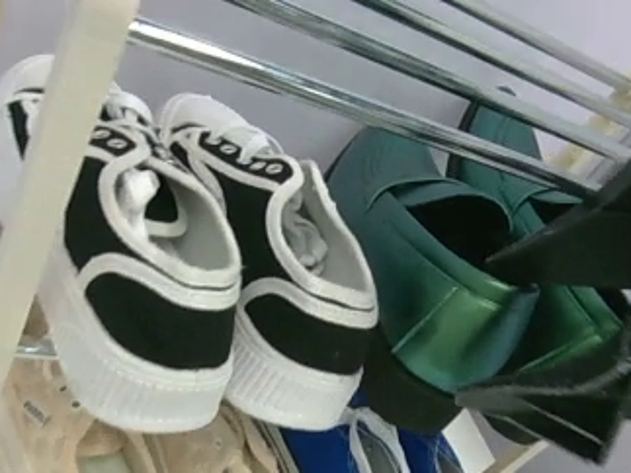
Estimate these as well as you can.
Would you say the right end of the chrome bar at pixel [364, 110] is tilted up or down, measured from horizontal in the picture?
down

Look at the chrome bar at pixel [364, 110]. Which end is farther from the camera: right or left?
the right end

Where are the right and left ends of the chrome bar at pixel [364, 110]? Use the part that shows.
[592, 190] and [130, 29]

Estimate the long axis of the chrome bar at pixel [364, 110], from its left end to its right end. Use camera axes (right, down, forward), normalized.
[0.81, 0.18, 0.56]

